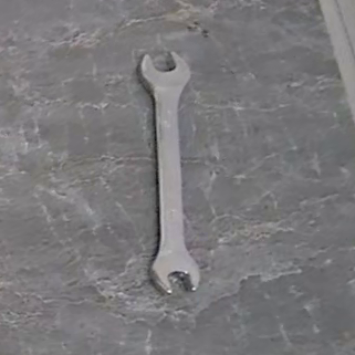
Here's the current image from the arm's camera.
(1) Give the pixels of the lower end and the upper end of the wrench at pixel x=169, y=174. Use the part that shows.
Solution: x=173, y=293 and x=165, y=50
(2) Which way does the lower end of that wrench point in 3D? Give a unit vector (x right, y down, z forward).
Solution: [0.08, 0.84, -0.55]
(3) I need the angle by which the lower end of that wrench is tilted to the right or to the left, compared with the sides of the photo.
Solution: Right by 2 degrees
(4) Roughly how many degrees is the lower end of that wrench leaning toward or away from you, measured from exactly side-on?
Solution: Toward by 34 degrees
